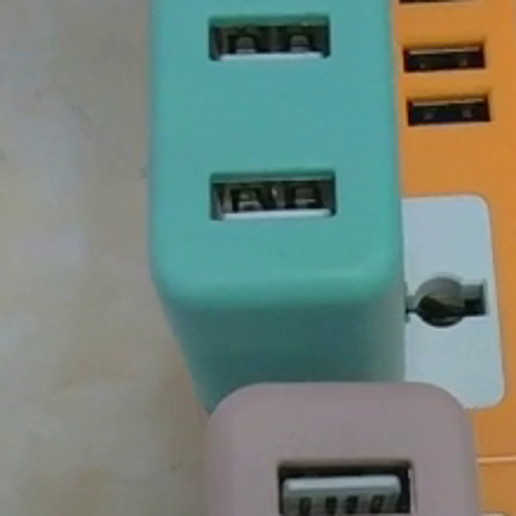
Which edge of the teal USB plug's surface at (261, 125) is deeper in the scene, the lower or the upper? upper
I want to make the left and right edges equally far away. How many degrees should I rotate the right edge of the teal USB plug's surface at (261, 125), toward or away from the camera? turn it away from the camera by 5 deg
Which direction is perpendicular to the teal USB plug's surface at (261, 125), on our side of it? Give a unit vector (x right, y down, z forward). (-0.09, -0.43, -0.90)
